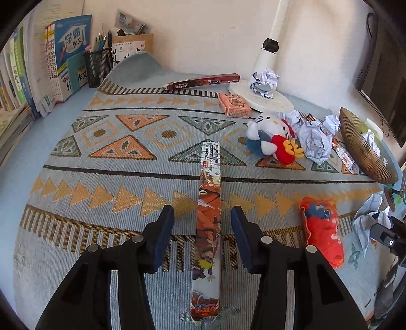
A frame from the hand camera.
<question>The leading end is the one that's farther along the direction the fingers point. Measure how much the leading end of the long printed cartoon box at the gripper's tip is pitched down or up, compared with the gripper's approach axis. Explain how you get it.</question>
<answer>Ends: upper (x=210, y=141); lower (x=204, y=324)
Axis, lower to upper (right, down, forward): x=0.04, y=-0.75, z=0.66
Fingers: x=-0.02, y=-0.24, z=0.97
Result: Up by 35 deg</answer>
